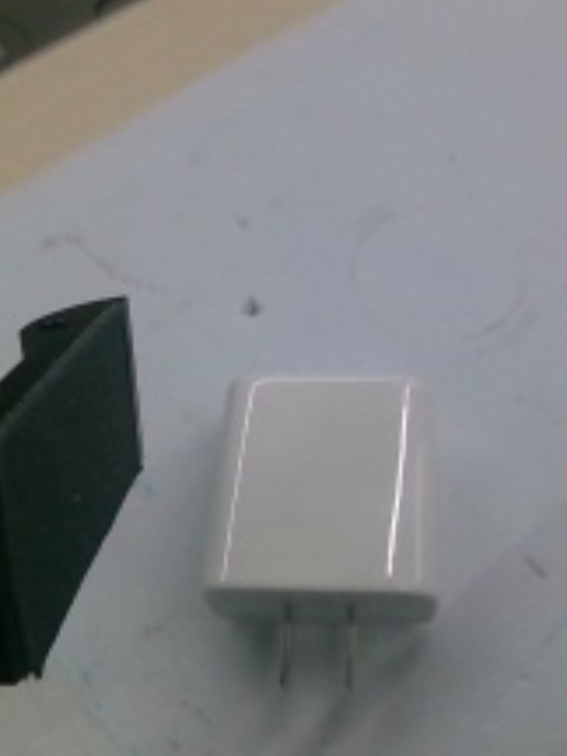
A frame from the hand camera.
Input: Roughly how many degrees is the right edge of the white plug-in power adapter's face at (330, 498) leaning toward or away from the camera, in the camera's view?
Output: Toward by 6 degrees.
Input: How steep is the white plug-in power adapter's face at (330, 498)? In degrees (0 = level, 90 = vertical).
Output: 3 degrees.
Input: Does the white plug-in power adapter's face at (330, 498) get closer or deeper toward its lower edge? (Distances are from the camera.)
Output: Closer.
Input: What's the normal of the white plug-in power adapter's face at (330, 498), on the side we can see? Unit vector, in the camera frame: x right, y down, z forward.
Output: (-0.14, -0.55, -0.82)
